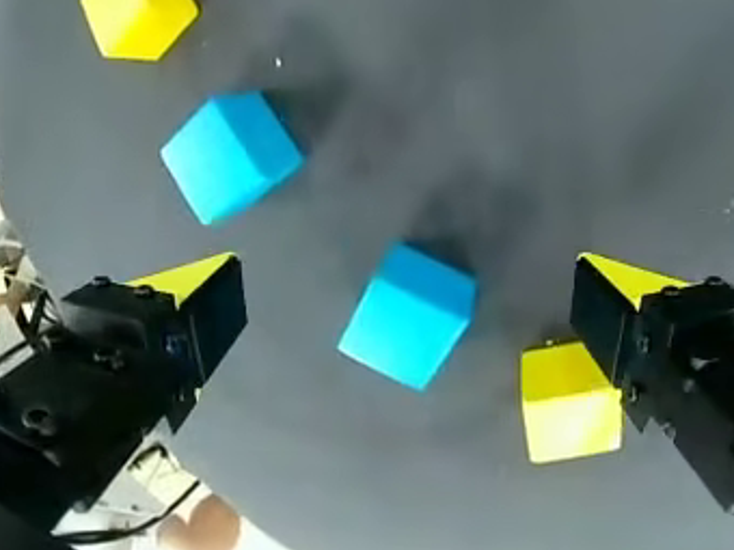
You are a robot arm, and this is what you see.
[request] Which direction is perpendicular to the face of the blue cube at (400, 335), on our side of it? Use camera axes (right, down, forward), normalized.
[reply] (-0.27, 0.34, -0.90)
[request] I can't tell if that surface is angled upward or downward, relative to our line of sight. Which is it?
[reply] down
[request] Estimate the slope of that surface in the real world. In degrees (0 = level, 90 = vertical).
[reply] 4°
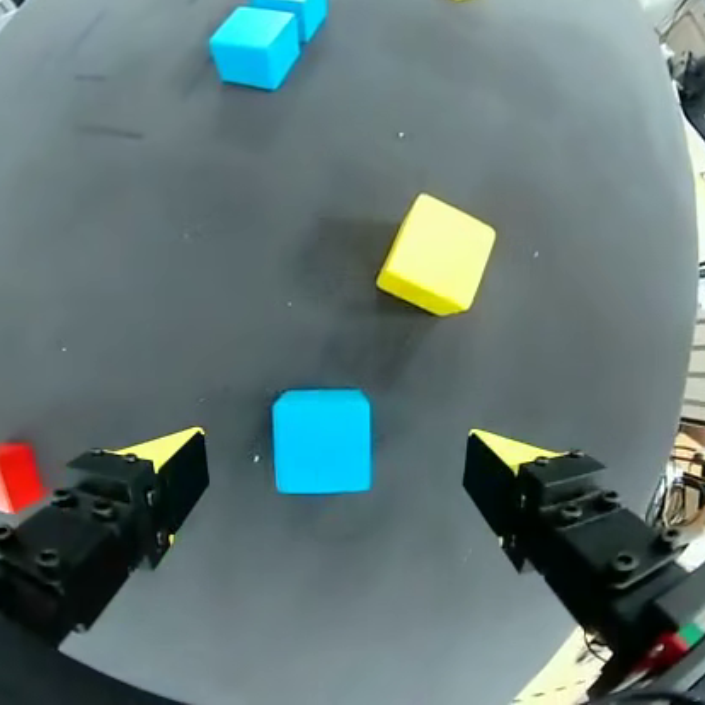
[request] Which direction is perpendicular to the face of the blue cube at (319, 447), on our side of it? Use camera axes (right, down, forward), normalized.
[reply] (0.08, 0.01, -1.00)
